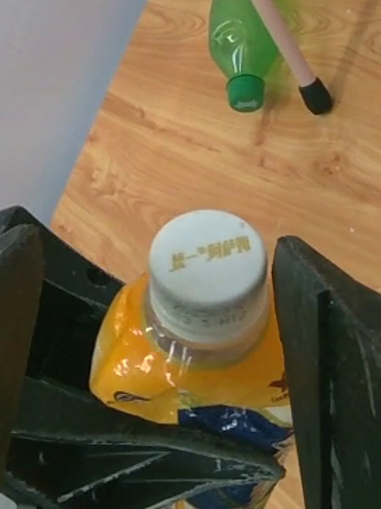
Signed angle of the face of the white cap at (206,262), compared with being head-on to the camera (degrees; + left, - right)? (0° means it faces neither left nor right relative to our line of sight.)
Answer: 3
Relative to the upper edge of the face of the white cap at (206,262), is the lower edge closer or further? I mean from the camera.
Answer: Closer
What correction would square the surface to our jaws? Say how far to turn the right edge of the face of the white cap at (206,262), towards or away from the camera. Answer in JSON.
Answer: {"turn": "away", "degrees": 4}
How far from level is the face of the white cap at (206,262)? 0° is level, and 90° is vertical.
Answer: 46°
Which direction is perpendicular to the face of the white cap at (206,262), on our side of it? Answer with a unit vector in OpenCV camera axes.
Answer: (-0.06, -0.52, -0.85)
